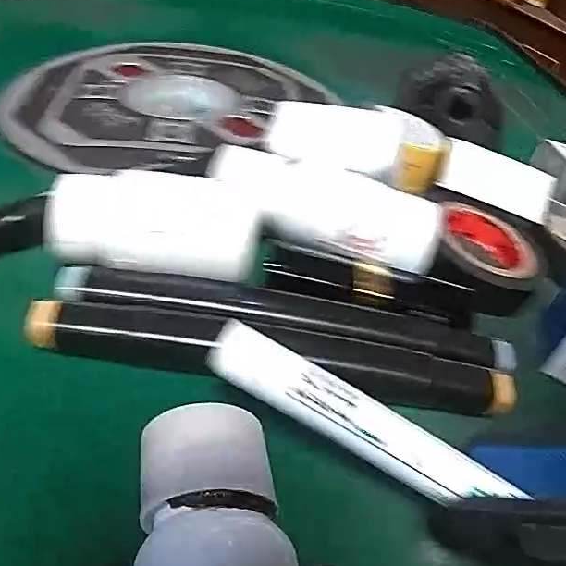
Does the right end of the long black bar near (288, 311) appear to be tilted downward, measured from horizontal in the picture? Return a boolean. true
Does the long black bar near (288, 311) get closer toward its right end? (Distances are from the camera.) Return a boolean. false
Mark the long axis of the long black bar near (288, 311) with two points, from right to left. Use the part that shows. (515, 358) and (57, 279)
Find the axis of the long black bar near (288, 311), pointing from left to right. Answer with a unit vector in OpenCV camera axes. (0.97, 0.17, 0.16)
